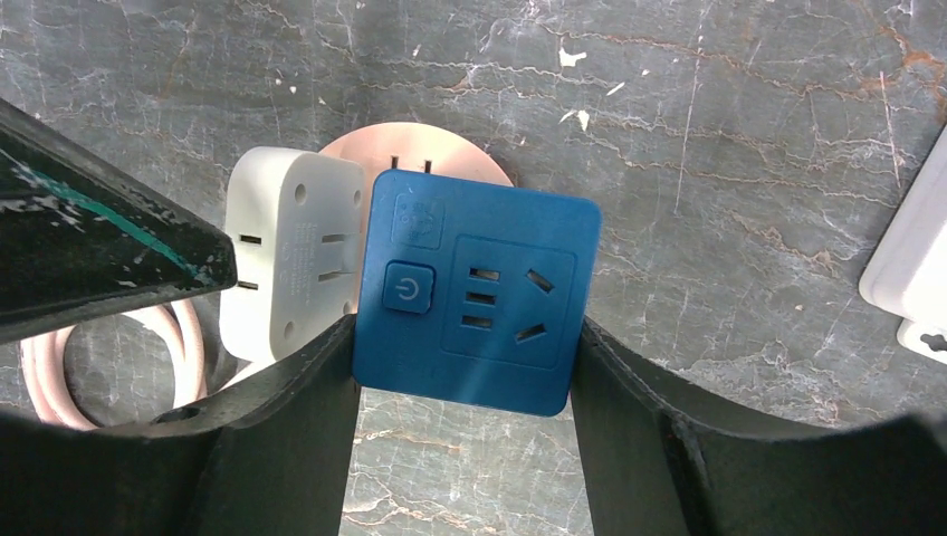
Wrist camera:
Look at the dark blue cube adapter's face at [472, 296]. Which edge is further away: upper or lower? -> The lower edge
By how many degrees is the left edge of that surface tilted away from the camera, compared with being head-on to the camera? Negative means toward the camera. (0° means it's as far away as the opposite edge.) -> 2
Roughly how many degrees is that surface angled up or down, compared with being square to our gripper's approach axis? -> 44° up
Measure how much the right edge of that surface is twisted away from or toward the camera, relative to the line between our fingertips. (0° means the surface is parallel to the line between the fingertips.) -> 2° toward the camera
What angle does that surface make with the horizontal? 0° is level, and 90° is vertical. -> 3°
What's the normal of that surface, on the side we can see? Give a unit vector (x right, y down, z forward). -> x=-0.04, y=0.11, z=-0.99
